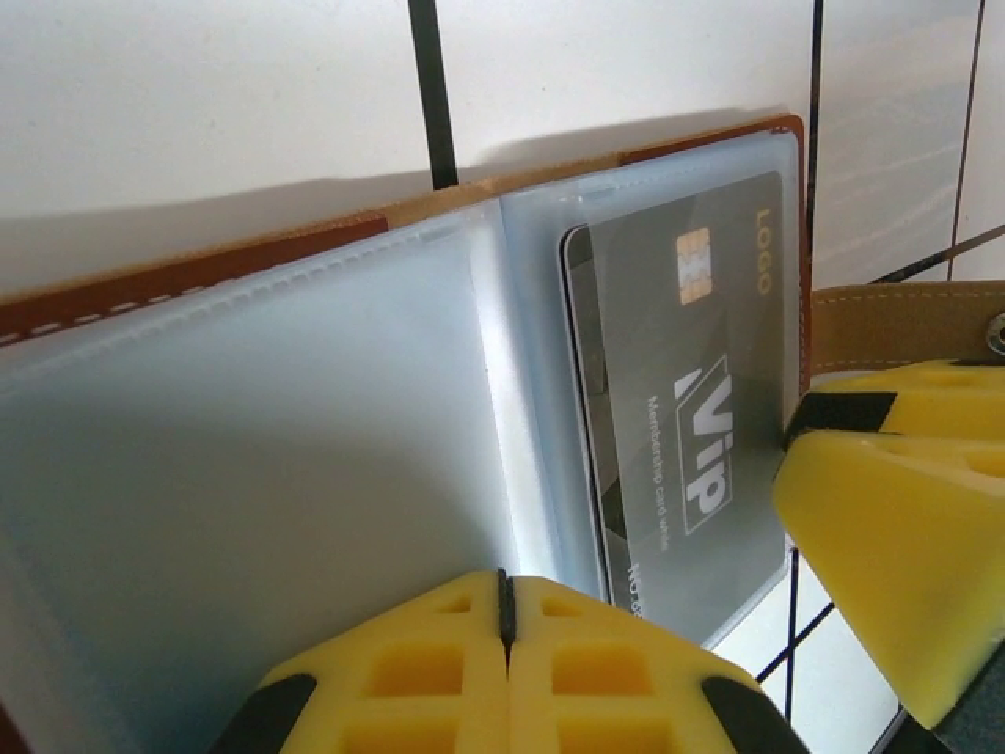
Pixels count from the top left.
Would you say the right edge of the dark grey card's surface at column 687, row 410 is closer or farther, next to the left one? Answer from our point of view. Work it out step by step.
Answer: Normal (right, down, forward): x=0.61, y=0.17, z=-0.78
Result: Farther
